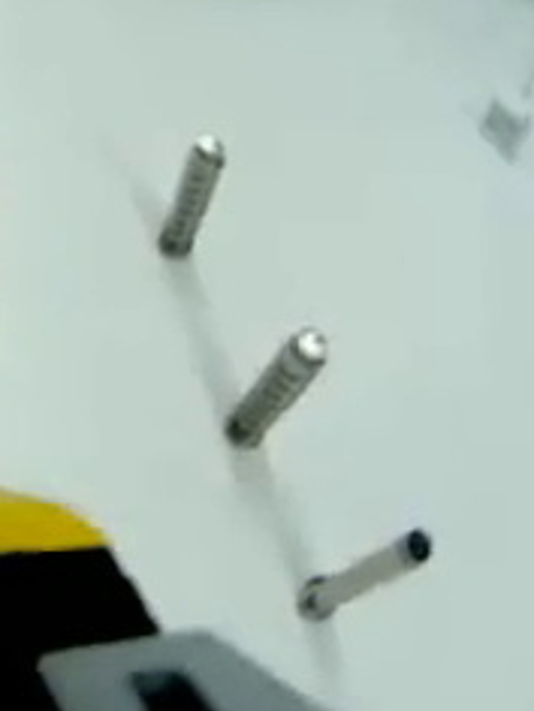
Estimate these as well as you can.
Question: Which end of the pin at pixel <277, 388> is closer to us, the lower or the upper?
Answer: The upper end

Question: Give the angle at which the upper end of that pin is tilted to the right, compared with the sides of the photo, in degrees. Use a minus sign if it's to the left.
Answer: 39

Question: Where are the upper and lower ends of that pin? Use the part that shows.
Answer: <320, 331> and <231, 442>

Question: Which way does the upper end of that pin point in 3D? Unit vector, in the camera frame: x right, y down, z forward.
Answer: (0.40, -0.55, -0.73)

